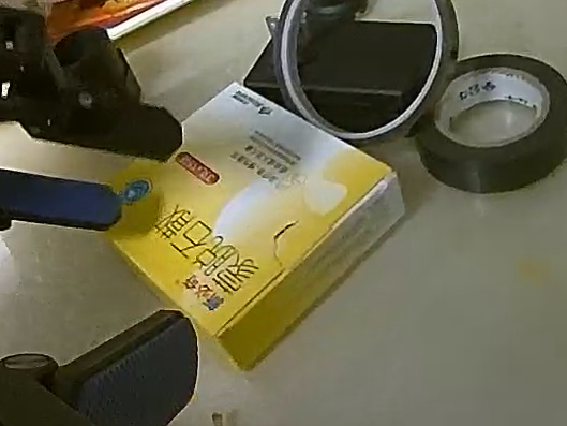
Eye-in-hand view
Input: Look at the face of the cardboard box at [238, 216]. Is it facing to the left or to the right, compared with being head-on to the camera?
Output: left
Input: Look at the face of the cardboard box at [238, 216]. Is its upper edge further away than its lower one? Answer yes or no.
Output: yes
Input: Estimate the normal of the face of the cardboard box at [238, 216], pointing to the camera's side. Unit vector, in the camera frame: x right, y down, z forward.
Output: x=-0.29, y=-0.63, z=-0.72
